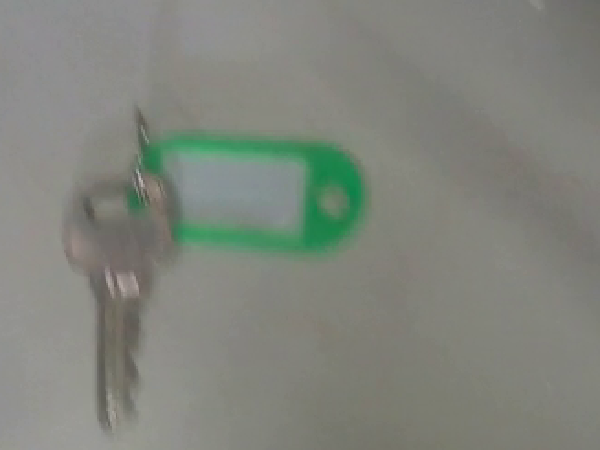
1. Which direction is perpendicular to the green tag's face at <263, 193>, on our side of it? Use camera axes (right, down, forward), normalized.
x=-0.08, y=-0.22, z=-0.97
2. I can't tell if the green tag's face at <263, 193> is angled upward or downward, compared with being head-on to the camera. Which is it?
upward
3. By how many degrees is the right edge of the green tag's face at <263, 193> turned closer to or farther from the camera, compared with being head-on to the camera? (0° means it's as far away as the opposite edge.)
8 degrees closer to the camera
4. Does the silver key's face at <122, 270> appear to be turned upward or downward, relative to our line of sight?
upward
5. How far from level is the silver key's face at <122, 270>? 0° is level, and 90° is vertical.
0 degrees
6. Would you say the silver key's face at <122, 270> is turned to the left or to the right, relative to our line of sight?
to the left
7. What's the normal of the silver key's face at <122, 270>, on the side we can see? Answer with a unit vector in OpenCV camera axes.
x=-0.09, y=-0.23, z=-0.97
